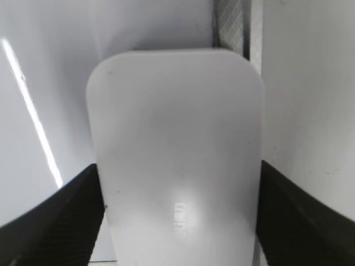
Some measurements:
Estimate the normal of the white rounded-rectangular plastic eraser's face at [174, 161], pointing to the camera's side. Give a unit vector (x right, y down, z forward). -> x=-0.02, y=0.37, z=-0.93
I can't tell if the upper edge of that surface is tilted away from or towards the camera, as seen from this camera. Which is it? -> towards the camera
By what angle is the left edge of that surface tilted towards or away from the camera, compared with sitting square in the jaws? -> away from the camera by 3 degrees
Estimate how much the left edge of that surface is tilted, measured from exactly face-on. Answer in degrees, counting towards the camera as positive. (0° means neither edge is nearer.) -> -2
